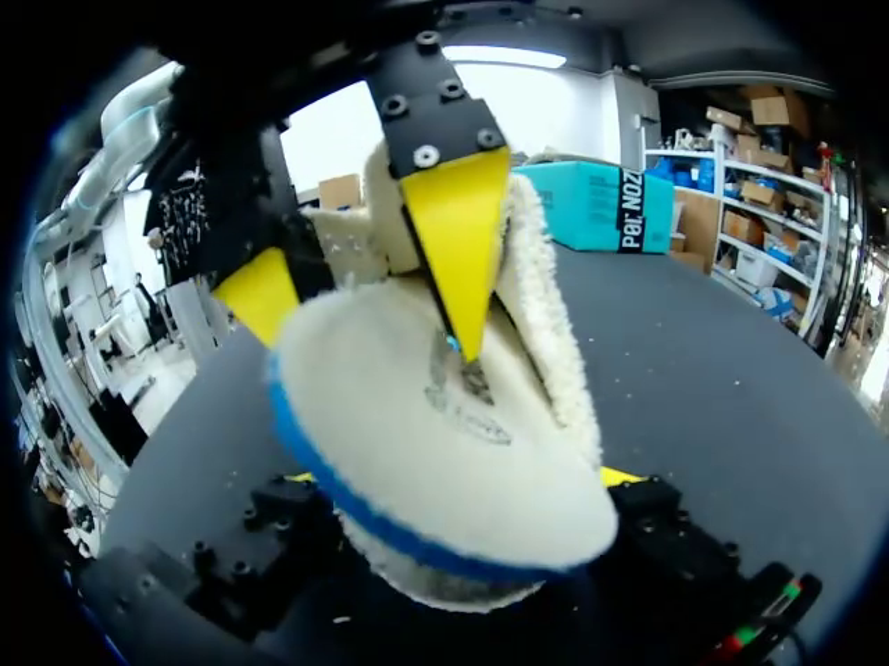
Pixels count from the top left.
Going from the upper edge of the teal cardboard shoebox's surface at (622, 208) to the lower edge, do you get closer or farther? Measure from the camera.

farther

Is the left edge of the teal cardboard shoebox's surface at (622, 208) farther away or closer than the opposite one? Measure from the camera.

closer

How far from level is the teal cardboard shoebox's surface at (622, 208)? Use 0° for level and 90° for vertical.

89 degrees

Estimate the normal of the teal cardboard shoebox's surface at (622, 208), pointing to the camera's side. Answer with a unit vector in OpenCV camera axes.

[0.11, 0.48, -0.87]

